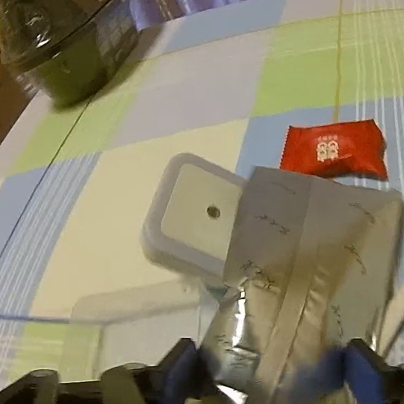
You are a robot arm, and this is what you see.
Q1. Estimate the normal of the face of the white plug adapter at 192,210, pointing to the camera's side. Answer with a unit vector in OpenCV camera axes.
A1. (0.32, -0.50, -0.81)

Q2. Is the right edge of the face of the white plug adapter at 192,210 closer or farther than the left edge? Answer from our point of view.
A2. Farther.

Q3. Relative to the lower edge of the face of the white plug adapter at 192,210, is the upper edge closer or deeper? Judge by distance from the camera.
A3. Deeper.

